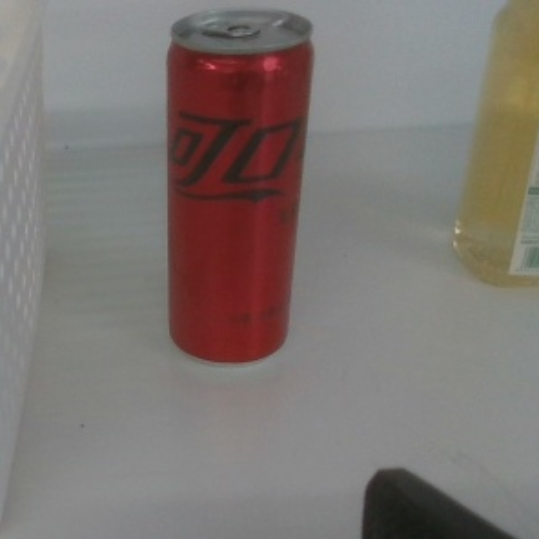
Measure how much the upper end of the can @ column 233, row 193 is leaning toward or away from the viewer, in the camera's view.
33° toward.
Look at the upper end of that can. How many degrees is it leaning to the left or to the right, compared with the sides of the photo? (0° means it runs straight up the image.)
3° right.
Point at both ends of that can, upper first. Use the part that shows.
column 243, row 9 and column 225, row 363
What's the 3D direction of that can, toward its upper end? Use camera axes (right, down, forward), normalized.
(0.06, -0.81, -0.59)
